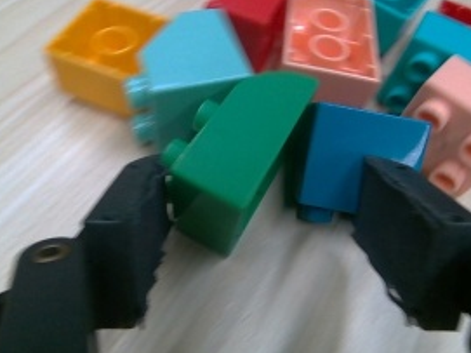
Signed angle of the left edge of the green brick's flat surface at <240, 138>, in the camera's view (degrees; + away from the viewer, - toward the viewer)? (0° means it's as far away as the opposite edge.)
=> -7
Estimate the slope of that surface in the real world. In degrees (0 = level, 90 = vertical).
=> 2°
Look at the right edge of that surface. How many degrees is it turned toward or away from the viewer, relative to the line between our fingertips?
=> 5° away from the viewer
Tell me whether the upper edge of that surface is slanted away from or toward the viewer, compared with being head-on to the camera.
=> Away from the viewer
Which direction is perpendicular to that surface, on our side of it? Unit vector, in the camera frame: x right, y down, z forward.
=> [0.09, -0.51, -0.86]
